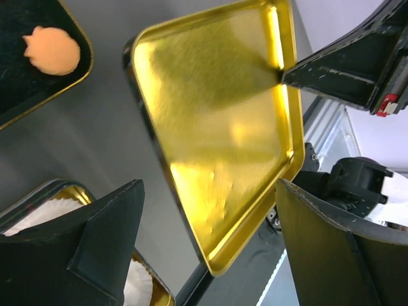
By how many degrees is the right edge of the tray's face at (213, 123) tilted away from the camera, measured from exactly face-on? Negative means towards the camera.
48
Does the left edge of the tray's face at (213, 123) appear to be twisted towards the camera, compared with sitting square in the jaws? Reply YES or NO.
YES
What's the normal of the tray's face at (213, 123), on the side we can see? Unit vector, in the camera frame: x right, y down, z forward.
x=0.72, y=0.10, z=-0.69
